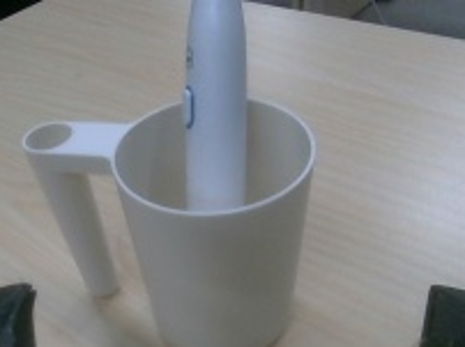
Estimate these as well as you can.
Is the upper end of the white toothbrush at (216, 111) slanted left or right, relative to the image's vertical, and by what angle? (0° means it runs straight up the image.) 0 degrees.
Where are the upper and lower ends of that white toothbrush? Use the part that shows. (215, 0) and (216, 210)
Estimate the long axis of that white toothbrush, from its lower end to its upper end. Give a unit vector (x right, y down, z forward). [0.00, -0.99, -0.16]
